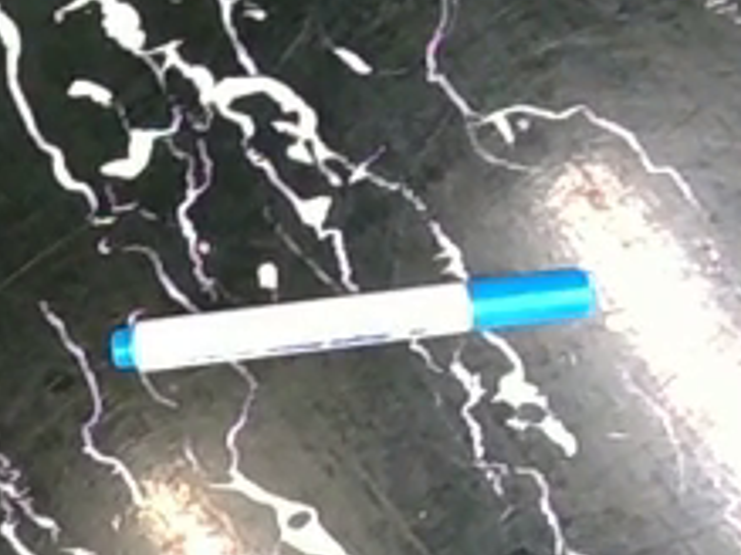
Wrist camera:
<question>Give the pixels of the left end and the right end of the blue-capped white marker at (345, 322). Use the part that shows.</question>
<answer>(110, 351) and (592, 293)</answer>
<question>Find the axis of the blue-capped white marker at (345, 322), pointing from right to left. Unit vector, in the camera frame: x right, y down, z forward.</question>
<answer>x=-0.99, y=0.12, z=0.05</answer>
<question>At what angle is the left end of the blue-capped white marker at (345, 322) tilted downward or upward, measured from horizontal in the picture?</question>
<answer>7° downward.</answer>
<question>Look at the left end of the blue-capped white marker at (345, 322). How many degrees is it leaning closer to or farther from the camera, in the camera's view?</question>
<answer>4° farther from the camera.</answer>
